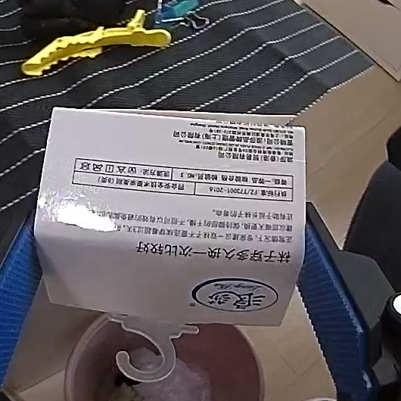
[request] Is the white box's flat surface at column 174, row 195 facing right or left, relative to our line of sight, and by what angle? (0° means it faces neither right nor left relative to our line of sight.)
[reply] Right by 3 degrees
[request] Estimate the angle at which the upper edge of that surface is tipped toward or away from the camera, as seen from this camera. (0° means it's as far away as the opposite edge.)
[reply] Away from the camera by 6 degrees
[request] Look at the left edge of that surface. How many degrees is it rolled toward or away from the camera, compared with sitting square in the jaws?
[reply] Toward the camera by 1 degree
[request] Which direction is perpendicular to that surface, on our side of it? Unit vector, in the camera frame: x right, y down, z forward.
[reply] [0.10, -0.09, -0.99]
